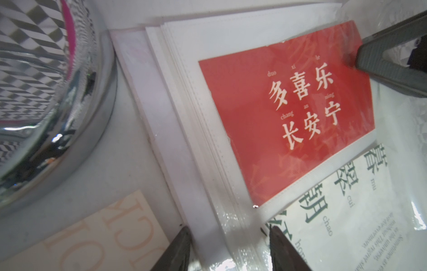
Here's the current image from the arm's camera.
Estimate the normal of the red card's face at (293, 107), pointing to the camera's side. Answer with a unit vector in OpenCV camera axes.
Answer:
(0.32, -0.07, -0.95)
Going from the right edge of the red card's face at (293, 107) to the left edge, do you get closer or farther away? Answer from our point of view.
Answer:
closer
